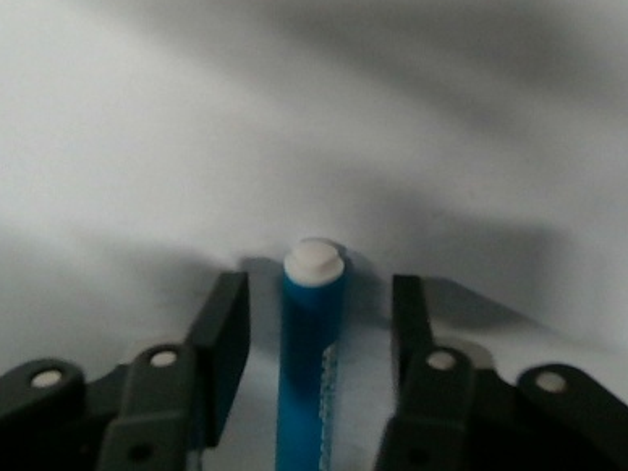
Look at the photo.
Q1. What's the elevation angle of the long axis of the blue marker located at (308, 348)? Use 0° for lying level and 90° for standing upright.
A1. 2°.

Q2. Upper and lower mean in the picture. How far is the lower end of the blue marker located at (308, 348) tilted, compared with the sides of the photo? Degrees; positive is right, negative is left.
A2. -2

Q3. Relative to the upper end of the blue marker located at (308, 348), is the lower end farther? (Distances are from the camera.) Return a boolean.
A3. True

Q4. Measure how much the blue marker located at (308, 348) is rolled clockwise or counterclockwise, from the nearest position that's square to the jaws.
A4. 4° clockwise.

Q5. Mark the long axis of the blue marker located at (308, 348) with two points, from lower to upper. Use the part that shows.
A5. (303, 470) and (313, 240)

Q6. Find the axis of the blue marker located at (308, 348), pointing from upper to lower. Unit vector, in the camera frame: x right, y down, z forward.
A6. x=-0.03, y=0.86, z=0.51

